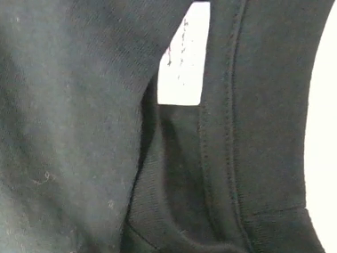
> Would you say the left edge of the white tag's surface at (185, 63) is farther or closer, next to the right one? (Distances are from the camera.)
Farther.
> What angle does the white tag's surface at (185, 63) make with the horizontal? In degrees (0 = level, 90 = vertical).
2°.
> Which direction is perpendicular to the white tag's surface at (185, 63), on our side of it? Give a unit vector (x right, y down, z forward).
[-0.19, 0.21, -0.96]
